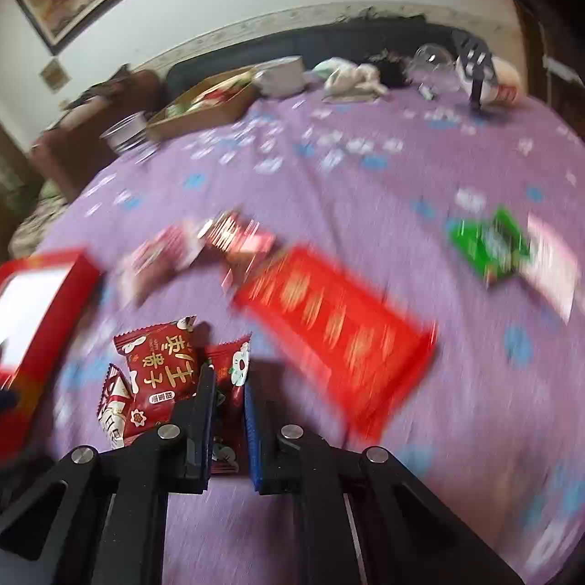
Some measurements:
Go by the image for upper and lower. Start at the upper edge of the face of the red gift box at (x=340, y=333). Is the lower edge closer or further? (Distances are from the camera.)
Closer.
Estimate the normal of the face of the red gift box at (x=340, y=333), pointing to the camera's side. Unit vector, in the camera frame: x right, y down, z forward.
[-0.24, -0.52, -0.82]
